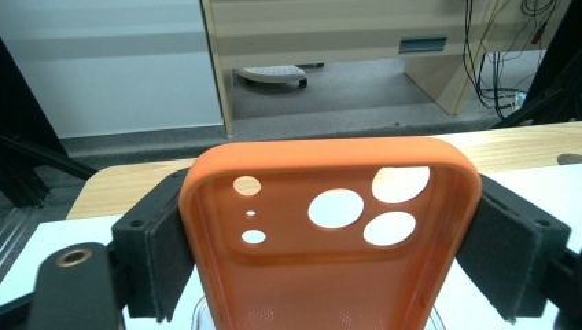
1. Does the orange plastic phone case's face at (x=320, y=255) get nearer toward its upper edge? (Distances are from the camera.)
Yes.
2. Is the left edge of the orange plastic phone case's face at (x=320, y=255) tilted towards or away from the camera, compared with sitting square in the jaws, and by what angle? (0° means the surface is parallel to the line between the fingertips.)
Towards by 2 degrees.
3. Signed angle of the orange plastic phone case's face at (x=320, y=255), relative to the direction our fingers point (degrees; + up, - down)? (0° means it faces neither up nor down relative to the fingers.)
-10
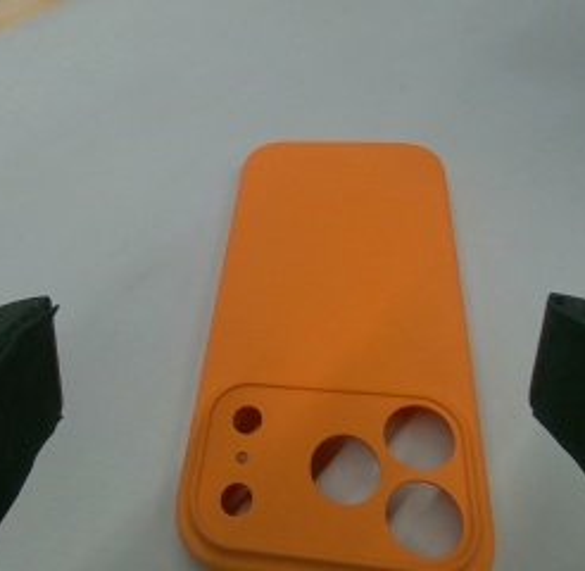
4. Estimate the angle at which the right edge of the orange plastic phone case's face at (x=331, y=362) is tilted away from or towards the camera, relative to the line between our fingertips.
Towards by 4 degrees.
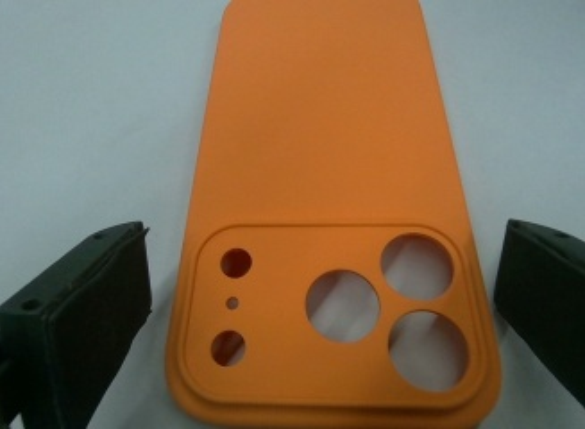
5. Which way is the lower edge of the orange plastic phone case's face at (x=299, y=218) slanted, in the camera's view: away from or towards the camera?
Towards.
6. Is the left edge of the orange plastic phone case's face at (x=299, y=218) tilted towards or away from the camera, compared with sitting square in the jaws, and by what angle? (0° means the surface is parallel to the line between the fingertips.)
Away by 3 degrees.
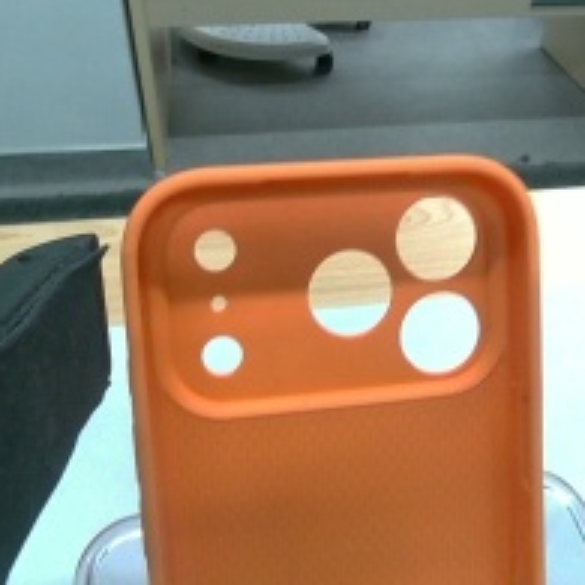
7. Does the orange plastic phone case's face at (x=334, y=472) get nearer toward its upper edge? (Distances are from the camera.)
Yes.
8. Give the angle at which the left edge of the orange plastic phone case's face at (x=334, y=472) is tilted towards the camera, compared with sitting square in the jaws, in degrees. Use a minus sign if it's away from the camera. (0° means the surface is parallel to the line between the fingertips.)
8
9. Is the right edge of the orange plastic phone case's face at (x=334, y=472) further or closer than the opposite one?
Further.
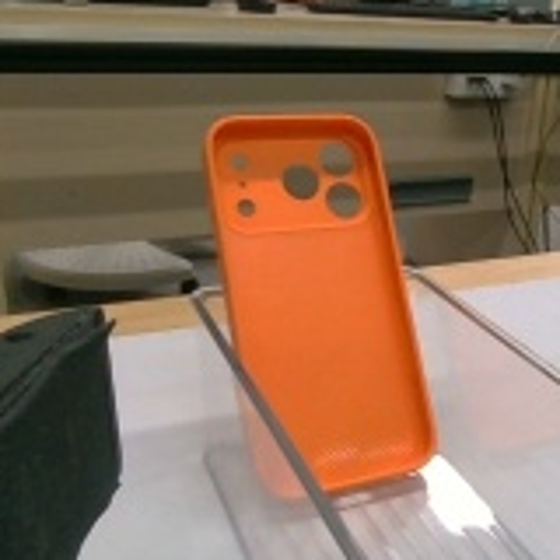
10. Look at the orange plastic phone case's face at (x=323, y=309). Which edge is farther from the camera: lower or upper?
Upper.
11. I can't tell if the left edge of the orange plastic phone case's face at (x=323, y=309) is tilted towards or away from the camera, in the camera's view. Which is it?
Towards.
